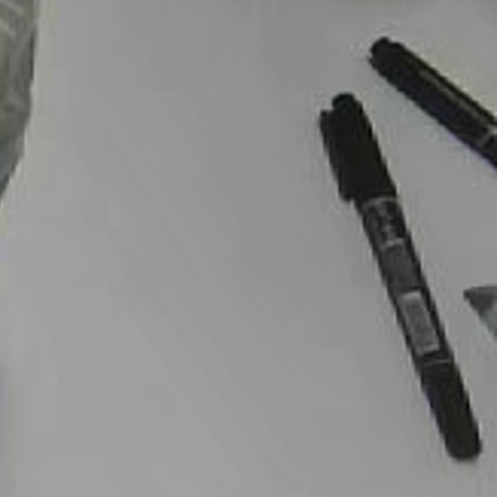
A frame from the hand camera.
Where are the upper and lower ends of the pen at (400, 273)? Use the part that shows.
(334, 97) and (470, 458)
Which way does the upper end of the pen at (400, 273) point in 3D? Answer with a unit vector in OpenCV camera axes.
(-0.20, -0.77, 0.61)
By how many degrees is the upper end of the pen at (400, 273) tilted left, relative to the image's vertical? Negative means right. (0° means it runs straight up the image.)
21
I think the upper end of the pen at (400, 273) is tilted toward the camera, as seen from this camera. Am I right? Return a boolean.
false
